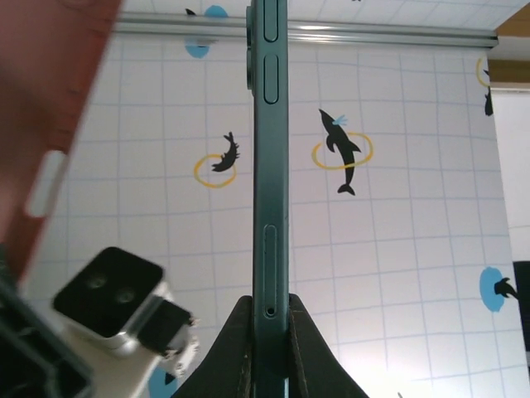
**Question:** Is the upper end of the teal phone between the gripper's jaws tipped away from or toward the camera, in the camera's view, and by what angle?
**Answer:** 2 degrees away

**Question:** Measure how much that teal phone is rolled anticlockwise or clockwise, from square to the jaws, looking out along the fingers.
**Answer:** 0 degrees

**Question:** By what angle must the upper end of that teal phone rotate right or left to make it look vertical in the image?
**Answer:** 0 degrees

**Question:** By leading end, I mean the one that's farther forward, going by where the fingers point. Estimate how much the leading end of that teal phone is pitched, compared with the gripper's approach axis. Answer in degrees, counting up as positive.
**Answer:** 61

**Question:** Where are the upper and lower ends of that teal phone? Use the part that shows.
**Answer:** (269,0) and (272,397)

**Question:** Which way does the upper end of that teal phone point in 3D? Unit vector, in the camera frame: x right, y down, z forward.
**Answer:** x=-0.01, y=-1.00, z=0.03

